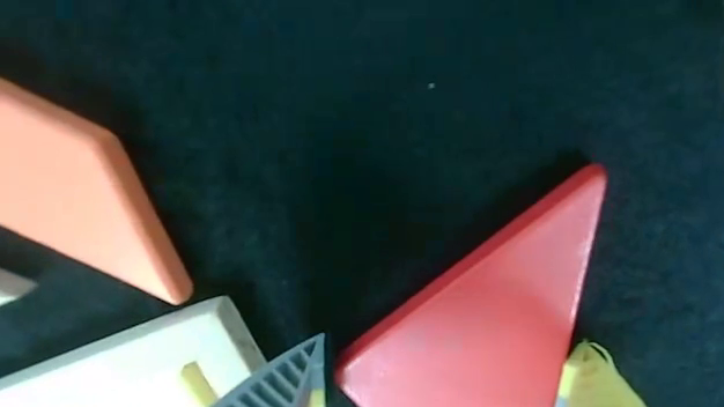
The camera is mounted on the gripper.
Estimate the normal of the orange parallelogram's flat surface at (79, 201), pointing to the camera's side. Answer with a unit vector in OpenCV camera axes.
x=-0.06, y=0.31, z=-0.95
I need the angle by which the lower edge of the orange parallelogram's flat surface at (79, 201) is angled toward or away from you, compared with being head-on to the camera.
Away by 22 degrees
